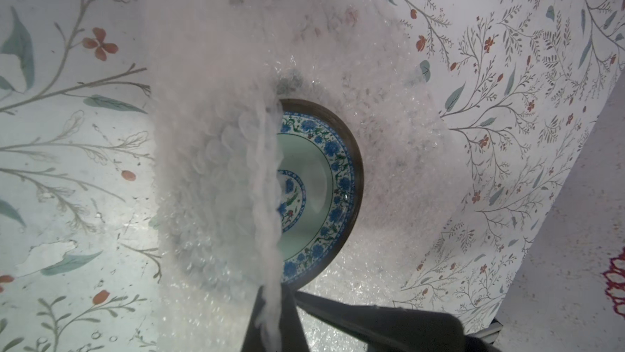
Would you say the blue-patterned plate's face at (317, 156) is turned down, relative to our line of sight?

Yes.

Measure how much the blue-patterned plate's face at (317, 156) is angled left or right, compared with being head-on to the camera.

Right by 27°.

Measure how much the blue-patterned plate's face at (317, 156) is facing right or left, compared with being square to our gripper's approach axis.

Right by 19°.

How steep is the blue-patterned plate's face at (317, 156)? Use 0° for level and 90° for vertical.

5°.

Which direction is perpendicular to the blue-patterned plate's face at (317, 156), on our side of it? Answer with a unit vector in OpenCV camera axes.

x=0.43, y=0.31, z=-0.85

